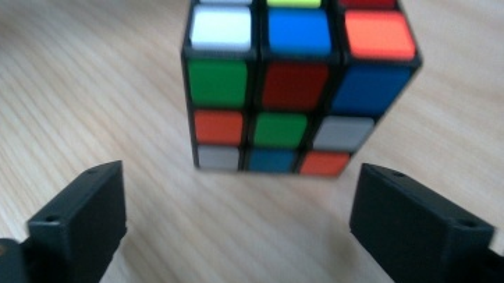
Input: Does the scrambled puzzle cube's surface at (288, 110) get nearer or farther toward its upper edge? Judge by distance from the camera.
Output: nearer
